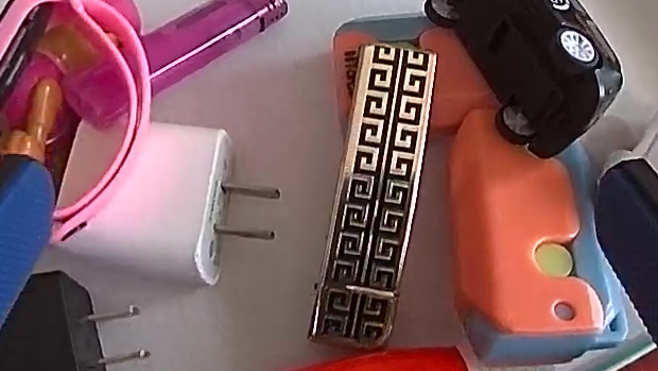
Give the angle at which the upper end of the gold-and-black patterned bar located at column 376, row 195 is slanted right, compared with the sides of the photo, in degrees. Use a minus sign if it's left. 6
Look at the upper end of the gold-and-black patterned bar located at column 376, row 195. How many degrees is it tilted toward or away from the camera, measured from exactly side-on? Away by 2°.
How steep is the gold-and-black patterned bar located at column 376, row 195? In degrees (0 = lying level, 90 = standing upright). 20°.
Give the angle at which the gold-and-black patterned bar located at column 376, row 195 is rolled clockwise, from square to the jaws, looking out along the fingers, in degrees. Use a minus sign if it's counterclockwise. 8
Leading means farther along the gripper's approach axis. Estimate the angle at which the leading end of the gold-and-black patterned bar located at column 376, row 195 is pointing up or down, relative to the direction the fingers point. Up by 54°.
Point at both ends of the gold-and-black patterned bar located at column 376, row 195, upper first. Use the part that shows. column 391, row 41 and column 358, row 347
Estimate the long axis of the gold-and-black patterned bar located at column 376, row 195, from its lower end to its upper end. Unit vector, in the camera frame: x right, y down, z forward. (0.11, -0.99, 0.04)
